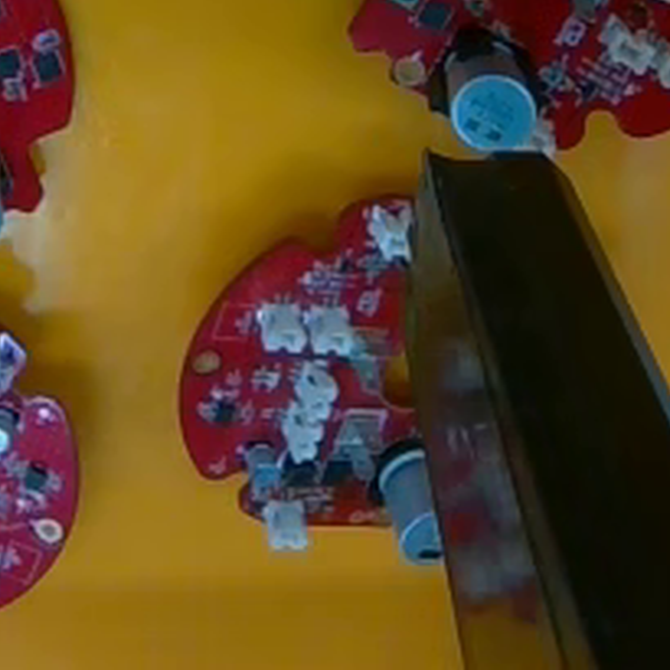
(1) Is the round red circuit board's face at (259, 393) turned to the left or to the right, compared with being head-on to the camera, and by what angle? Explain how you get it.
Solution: Normal (right, down, forward): (0.19, 0.70, -0.69)
Result: 12° to the right
